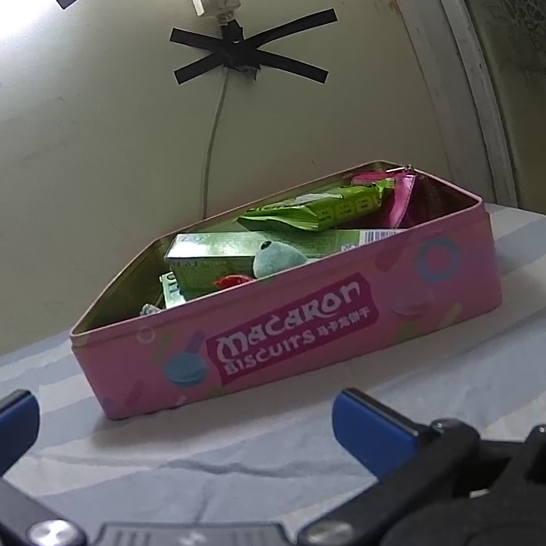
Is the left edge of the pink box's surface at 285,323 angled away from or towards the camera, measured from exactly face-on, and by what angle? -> 3° towards
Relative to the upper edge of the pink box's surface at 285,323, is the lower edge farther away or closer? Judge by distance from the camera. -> farther away
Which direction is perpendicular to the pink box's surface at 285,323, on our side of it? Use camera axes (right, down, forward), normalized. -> [0.02, 0.31, -0.95]
